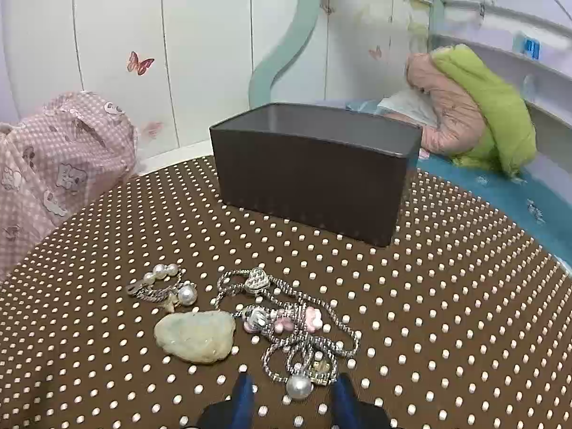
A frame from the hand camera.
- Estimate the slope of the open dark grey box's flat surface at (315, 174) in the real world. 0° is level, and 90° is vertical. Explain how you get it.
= Normal (right, down, forward): x=-0.48, y=0.49, z=-0.73
Up: x=-0.04, y=-0.84, z=-0.55
Result: 90 degrees.
